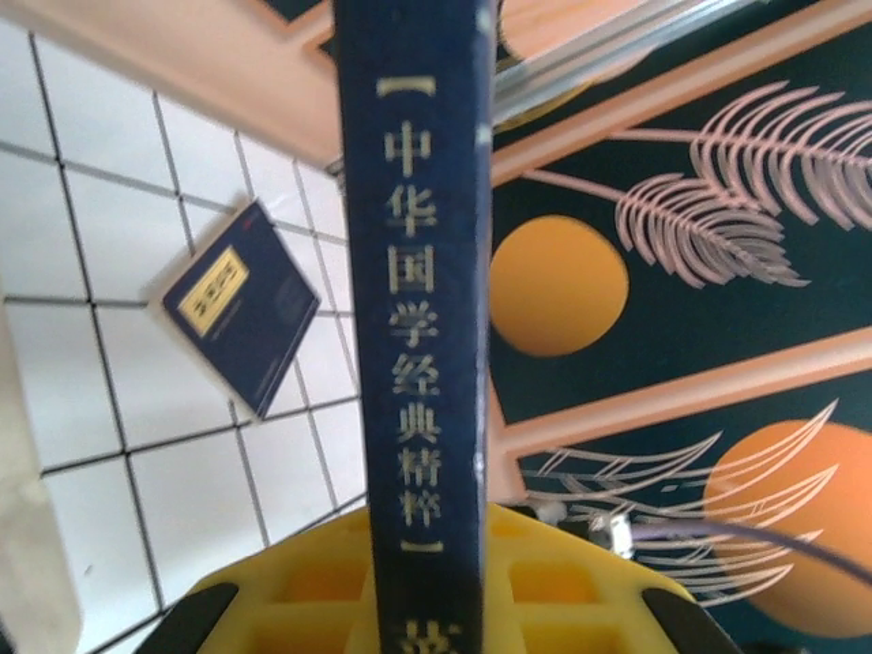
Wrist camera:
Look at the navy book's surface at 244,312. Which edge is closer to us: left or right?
the left edge
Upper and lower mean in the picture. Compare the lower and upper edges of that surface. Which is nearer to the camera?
the lower edge
